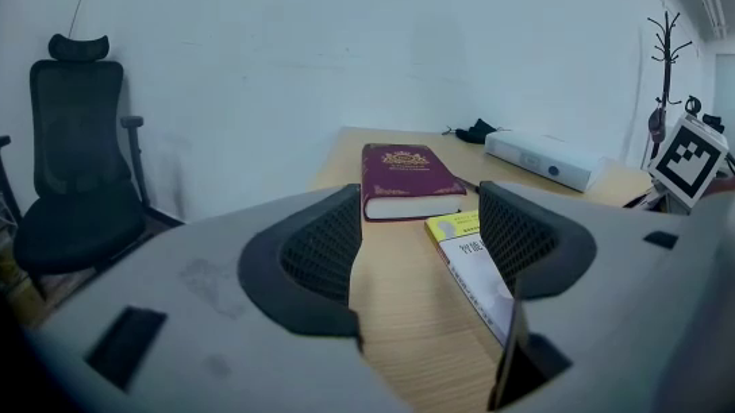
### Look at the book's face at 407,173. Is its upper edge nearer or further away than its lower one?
further away

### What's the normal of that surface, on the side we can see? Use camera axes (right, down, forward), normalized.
(0.05, -0.80, -0.59)

